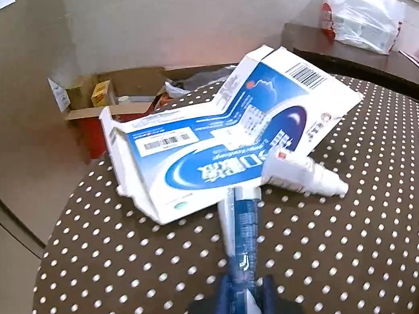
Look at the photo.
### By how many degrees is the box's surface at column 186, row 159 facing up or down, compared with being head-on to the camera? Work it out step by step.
Normal (right, down, forward): x=0.07, y=-0.76, z=-0.65
Result: 49 degrees up

